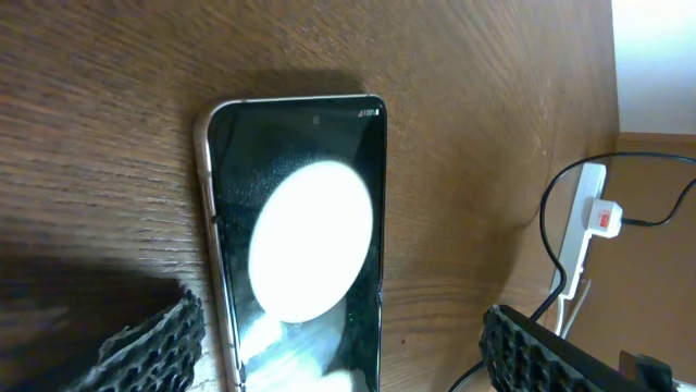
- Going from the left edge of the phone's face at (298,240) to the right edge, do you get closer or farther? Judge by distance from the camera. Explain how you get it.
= Normal (right, down, forward): x=0.70, y=0.19, z=-0.69
Result: Farther.
